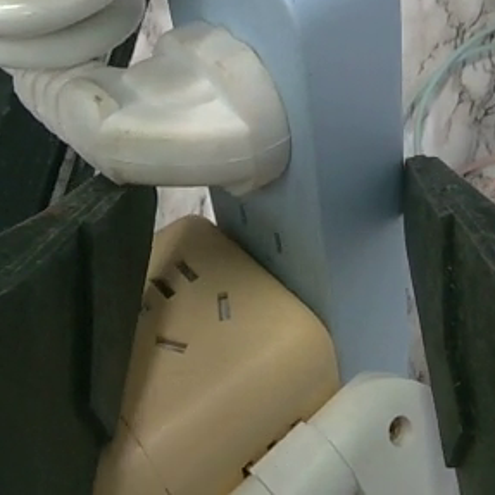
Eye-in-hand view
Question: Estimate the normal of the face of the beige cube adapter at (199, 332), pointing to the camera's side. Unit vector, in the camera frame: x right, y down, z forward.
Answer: [-0.07, -0.68, -0.73]

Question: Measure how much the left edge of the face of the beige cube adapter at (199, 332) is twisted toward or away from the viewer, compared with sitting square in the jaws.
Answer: Away from the viewer by 1 deg.

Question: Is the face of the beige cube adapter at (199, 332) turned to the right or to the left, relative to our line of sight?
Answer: To the left.

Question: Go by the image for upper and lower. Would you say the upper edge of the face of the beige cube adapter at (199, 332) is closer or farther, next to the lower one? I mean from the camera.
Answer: Farther.

